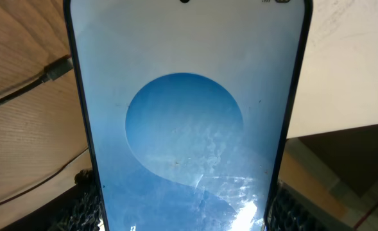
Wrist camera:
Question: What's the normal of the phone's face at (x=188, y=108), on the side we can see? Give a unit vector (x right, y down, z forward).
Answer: (0.02, 0.35, -0.93)

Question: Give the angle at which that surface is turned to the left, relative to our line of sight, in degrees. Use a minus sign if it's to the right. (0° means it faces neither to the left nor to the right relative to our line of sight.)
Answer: -1

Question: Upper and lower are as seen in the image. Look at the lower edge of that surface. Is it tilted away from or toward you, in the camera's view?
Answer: away

